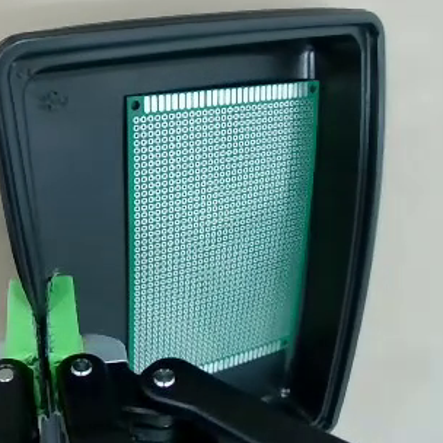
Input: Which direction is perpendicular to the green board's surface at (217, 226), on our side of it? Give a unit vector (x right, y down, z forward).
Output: x=0.49, y=0.36, z=-0.80
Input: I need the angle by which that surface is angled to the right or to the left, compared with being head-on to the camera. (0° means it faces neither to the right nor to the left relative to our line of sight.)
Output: 31 degrees to the right
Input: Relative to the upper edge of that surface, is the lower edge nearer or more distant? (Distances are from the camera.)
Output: more distant
